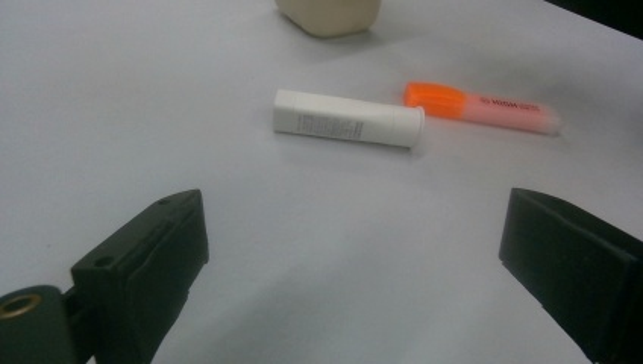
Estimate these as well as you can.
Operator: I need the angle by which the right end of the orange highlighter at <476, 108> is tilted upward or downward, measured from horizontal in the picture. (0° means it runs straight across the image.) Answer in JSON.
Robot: {"direction": "down", "degrees": 12}
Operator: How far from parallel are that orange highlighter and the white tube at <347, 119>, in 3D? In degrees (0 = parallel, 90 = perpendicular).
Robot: 5°.
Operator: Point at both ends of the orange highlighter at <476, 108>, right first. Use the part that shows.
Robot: <560, 126> and <405, 92>
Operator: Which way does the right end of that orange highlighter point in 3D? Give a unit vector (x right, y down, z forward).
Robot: [0.98, 0.19, 0.06]
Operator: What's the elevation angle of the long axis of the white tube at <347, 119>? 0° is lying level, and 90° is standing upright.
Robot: 3°.
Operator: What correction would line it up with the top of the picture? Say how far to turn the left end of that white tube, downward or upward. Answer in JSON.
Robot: {"turn": "down", "degrees": 7}
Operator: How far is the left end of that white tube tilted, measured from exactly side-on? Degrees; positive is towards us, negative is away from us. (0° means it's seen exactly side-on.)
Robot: 6
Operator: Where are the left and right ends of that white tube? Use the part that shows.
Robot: <273, 111> and <422, 129>
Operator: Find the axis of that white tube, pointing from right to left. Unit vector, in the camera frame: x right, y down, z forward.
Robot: [-0.99, -0.11, -0.04]
